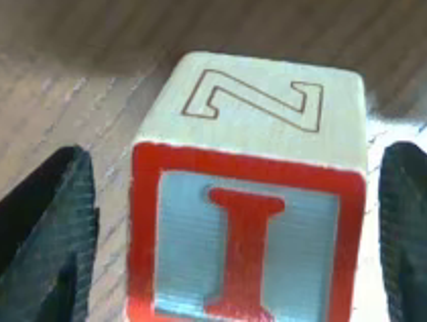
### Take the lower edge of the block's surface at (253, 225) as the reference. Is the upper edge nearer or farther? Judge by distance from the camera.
Nearer

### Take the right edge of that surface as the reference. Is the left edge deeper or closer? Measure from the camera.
Deeper

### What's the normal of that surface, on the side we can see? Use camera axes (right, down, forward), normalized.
x=-0.17, y=0.50, z=-0.85

